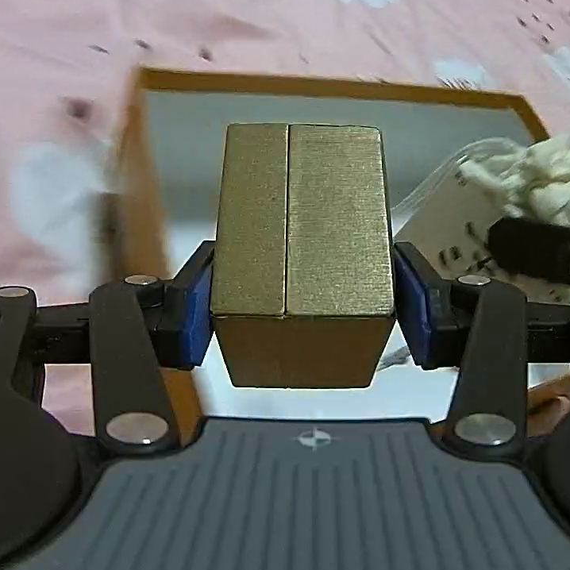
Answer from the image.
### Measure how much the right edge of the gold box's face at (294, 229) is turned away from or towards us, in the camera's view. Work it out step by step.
Normal (right, down, forward): (-0.06, -0.39, -0.92)
Result: 3° towards

